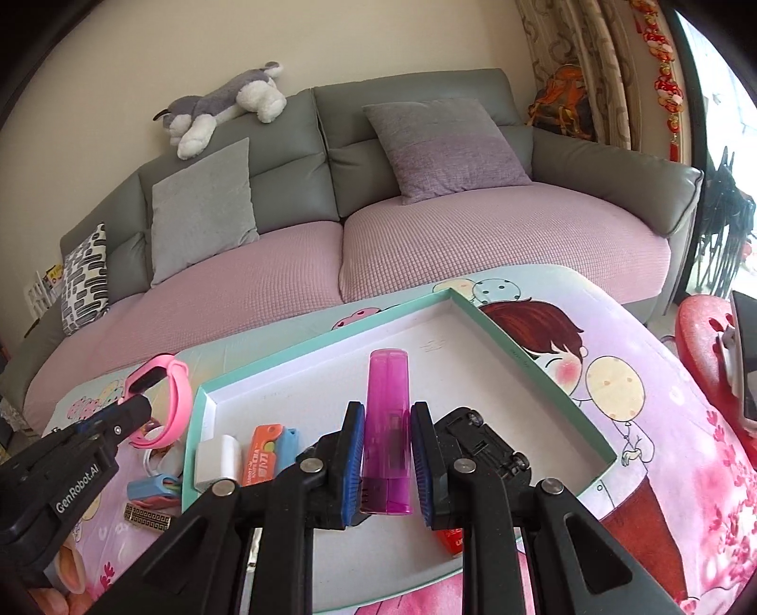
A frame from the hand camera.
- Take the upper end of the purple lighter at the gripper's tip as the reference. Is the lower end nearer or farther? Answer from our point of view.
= Nearer.
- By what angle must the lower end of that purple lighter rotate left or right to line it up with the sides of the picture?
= Turn it 1 degree right.
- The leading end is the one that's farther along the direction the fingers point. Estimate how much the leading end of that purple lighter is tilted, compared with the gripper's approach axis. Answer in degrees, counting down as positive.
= -37
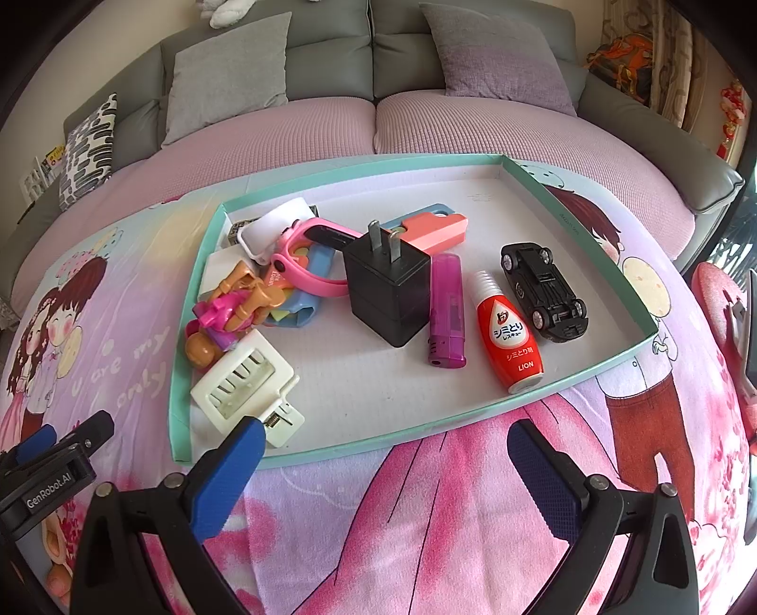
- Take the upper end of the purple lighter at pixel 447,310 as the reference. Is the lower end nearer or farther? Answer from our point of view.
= Nearer.
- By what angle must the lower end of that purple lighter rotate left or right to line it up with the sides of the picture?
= Turn it 1 degree left.
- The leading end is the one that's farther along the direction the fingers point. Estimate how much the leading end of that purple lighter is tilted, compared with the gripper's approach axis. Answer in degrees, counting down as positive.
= -44
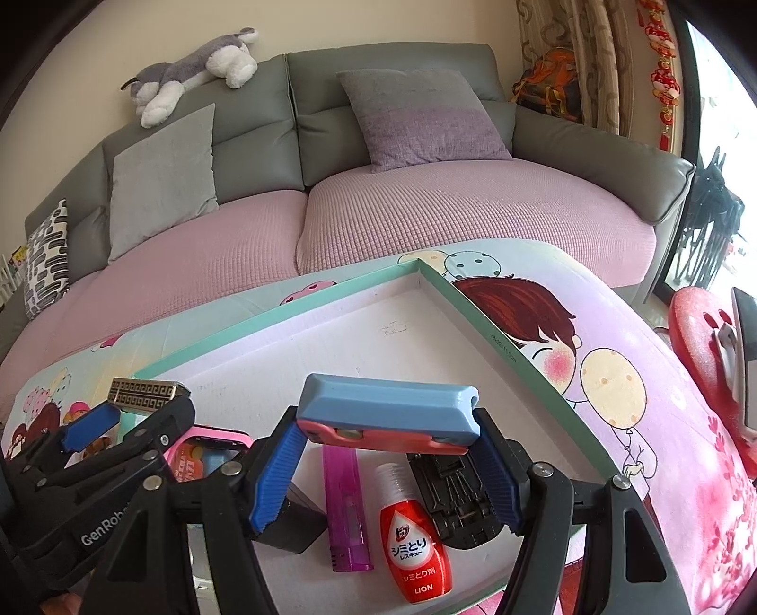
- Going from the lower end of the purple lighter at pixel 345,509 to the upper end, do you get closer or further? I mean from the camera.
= Further.
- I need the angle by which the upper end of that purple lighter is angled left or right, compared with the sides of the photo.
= 7 degrees left.
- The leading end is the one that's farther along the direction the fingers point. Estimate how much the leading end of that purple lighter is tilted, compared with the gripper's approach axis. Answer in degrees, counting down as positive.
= -28
